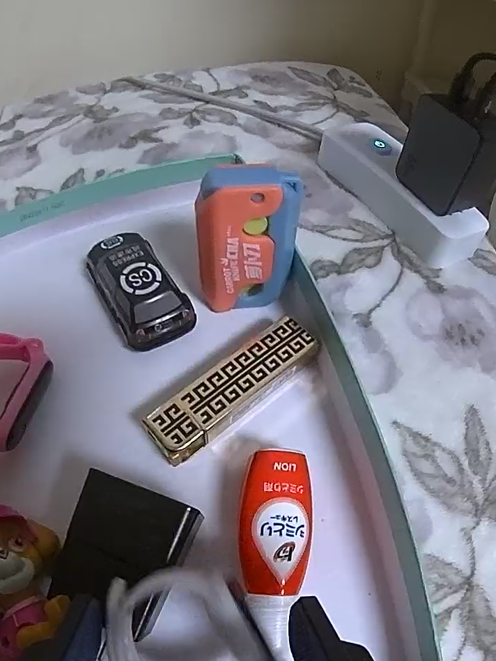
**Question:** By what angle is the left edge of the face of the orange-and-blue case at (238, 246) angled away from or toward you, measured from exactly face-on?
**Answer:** 16° toward me

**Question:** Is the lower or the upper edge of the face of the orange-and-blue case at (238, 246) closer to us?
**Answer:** the upper edge

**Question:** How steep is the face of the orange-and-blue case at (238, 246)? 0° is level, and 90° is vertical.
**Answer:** 83°

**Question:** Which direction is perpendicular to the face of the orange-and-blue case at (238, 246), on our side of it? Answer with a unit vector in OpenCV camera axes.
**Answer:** [0.23, 0.74, -0.63]

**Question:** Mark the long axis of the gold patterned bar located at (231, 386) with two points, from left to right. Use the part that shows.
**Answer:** (156, 445) and (308, 329)

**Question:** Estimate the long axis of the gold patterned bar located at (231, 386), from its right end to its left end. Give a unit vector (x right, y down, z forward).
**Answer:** [-0.73, 0.53, -0.43]

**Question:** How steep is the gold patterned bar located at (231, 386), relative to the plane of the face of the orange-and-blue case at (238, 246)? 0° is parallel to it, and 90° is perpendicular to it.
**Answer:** 30°

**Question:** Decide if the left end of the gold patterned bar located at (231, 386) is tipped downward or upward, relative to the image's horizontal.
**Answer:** downward

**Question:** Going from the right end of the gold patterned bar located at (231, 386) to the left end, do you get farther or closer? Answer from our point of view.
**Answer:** closer

